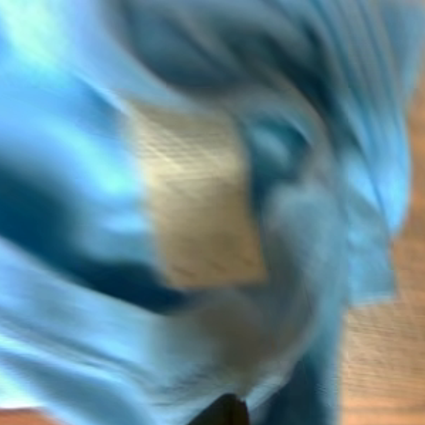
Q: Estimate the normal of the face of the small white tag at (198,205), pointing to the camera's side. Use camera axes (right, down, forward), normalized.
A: x=-0.20, y=0.26, z=-0.94
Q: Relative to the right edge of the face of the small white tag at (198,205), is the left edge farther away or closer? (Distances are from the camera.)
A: farther away
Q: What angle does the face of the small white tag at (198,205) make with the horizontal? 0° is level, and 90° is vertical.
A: 5 degrees
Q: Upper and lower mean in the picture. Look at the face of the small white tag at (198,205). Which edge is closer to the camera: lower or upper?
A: the upper edge
